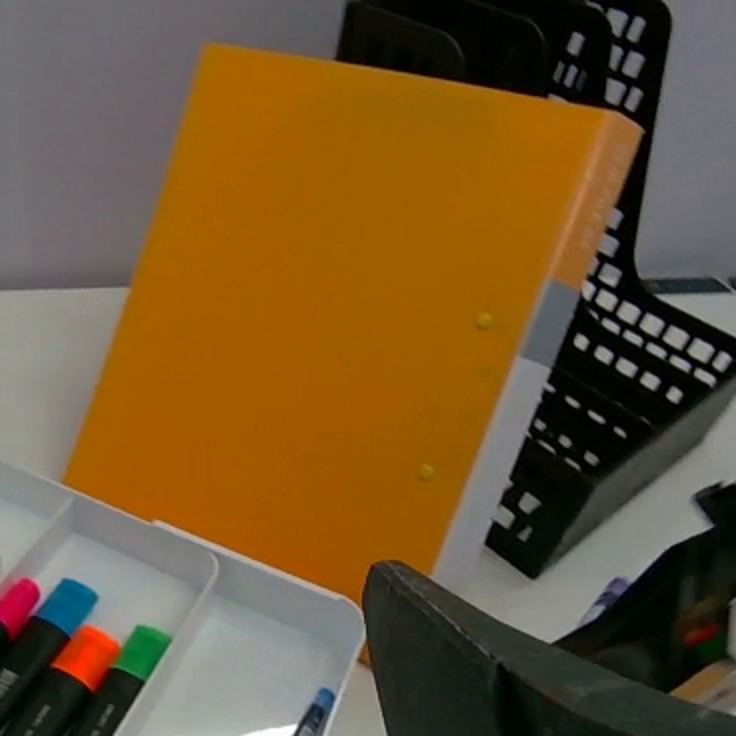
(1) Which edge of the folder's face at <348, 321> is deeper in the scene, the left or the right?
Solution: the left edge
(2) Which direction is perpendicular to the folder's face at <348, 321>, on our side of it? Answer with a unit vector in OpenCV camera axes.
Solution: [-0.15, -0.09, -0.99]
